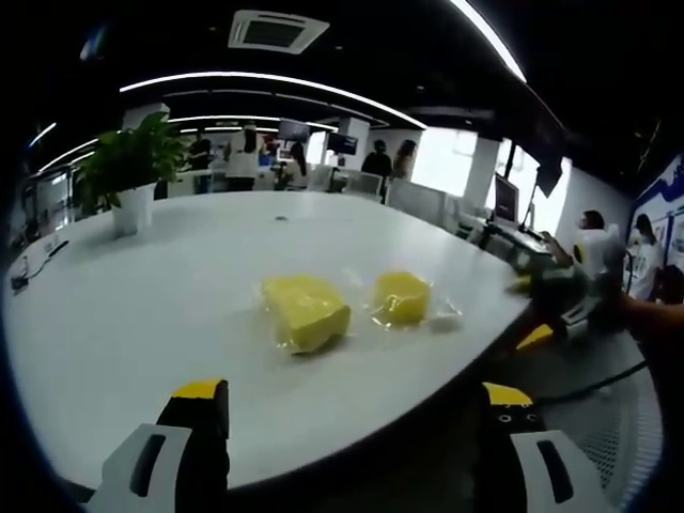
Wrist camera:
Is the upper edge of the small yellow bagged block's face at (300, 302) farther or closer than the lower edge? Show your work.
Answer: Normal (right, down, forward): [0.17, -0.88, -0.45]
Result: farther
